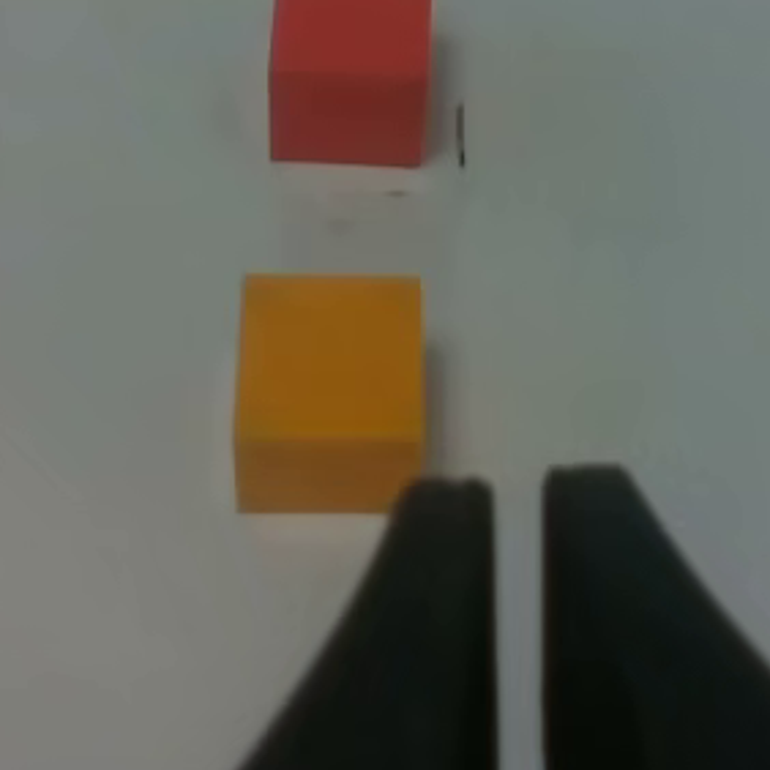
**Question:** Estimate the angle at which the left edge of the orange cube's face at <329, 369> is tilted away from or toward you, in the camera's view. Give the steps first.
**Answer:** Normal (right, down, forward): x=0.05, y=-0.47, z=-0.88
Result: Toward me by 1 degree

